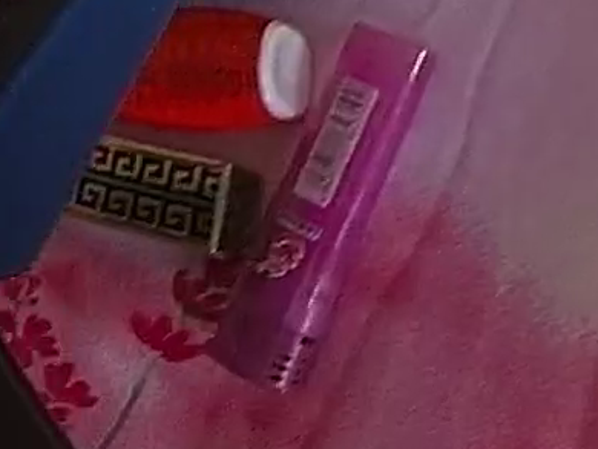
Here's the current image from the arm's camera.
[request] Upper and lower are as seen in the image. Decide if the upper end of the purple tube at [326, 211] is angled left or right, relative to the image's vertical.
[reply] right
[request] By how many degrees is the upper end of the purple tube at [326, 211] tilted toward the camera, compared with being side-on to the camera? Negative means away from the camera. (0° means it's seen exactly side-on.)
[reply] 5
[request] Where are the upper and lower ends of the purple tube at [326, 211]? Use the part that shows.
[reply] [397, 35] and [256, 382]
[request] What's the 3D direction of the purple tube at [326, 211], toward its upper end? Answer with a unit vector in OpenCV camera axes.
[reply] (0.38, -0.92, -0.12)
